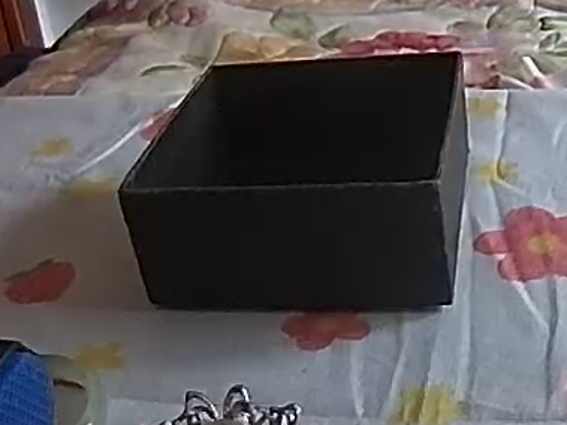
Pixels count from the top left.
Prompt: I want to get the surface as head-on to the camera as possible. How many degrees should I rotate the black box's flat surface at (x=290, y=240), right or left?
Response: Turn it right by 15 degrees.

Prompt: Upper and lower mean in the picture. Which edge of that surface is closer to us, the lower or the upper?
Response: Upper.

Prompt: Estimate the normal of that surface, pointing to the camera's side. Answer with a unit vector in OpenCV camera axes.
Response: x=-0.23, y=0.52, z=-0.82

